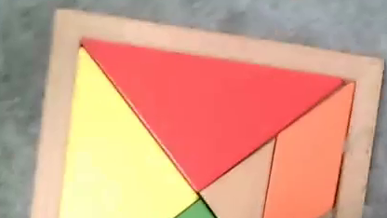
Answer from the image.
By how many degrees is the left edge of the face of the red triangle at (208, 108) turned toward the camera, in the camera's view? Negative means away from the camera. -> -2
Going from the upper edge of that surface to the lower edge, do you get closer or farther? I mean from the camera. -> Closer.
